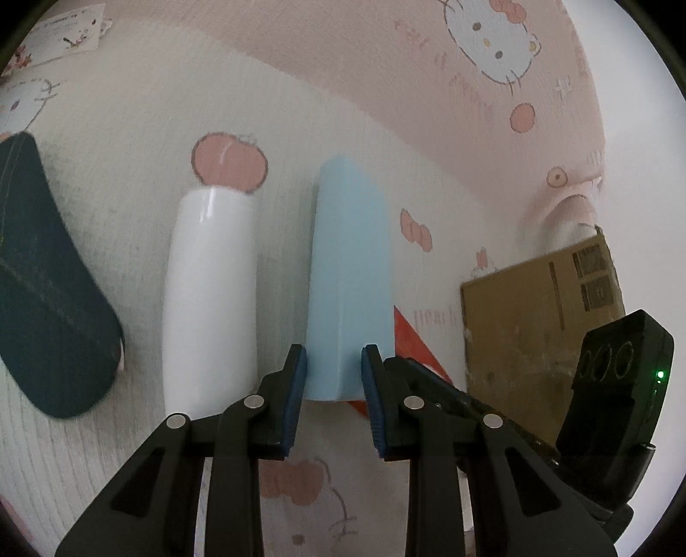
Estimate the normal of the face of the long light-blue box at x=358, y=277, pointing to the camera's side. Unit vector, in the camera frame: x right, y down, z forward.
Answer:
[0.75, -0.25, -0.62]
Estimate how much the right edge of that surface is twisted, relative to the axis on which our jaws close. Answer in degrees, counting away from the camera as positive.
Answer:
46
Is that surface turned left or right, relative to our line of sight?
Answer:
Right.
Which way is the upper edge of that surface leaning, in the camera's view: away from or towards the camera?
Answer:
Away.
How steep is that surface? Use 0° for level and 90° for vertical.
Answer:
10°.
